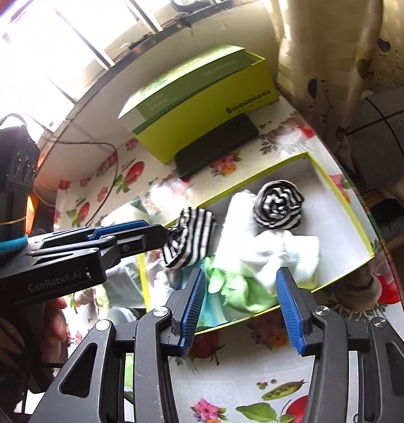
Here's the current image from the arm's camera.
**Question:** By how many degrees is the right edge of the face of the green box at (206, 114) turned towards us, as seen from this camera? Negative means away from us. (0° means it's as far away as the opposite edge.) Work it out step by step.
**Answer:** Normal (right, down, forward): x=0.24, y=0.79, z=-0.57
Result: -15

